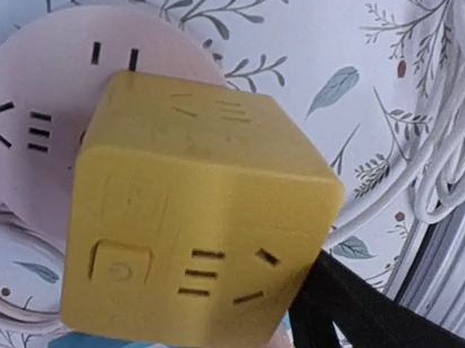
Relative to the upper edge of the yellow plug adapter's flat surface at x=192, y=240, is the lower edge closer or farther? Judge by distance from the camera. farther
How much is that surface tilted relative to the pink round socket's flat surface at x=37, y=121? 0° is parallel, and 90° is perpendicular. 0 degrees
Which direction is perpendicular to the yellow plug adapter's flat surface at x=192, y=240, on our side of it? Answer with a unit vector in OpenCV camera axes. (0.15, 0.47, -0.87)
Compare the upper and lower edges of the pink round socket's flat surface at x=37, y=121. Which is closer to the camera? the upper edge
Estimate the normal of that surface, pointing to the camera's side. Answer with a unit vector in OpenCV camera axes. (0.16, 0.47, -0.87)
